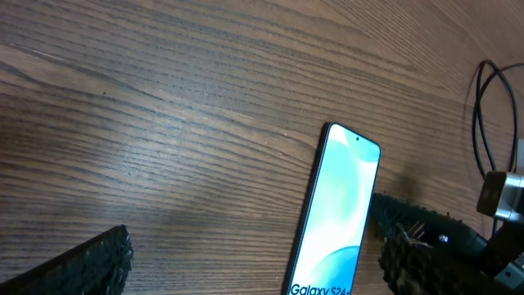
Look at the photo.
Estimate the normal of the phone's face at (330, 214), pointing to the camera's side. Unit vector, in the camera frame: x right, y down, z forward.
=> x=0.48, y=-0.01, z=-0.88
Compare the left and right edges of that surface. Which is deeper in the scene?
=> the right edge
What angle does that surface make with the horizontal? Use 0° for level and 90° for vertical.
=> 2°
